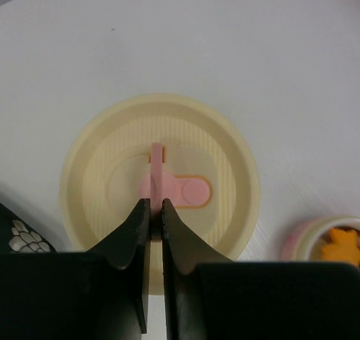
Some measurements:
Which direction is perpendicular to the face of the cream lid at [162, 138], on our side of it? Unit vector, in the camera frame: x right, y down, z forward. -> (-0.02, -0.05, -1.00)
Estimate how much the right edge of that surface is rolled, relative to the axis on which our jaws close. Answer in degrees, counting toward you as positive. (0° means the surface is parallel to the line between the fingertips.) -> 5
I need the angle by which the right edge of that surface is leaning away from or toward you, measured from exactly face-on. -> 5 deg toward.
